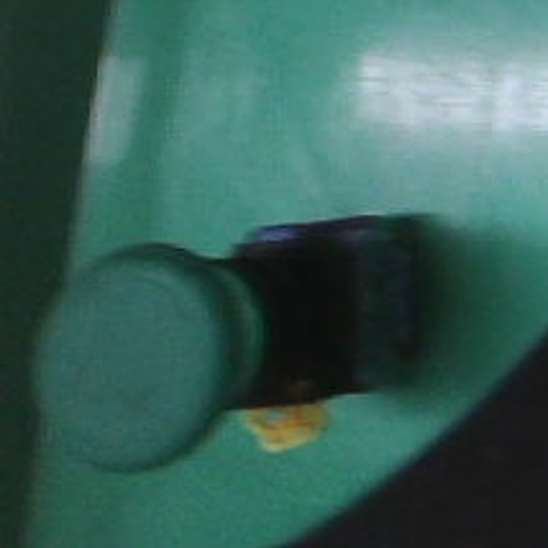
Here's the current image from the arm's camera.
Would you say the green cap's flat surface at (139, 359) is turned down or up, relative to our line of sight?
down
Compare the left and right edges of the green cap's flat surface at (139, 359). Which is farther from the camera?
the left edge
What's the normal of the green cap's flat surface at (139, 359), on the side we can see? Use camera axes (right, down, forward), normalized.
(-0.46, 0.14, -0.88)
